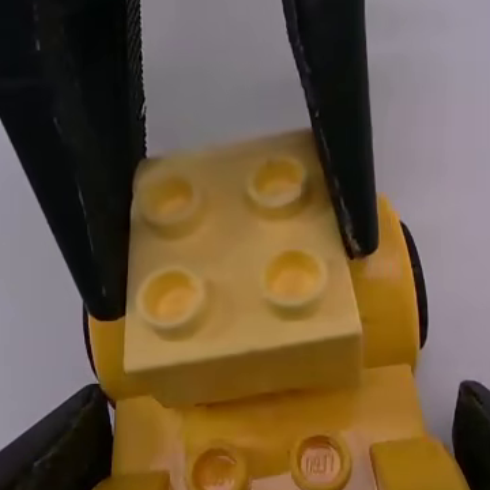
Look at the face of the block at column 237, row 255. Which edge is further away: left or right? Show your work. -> Normal (right, down, forward): (-0.15, -0.45, -0.88)
Result: Left.
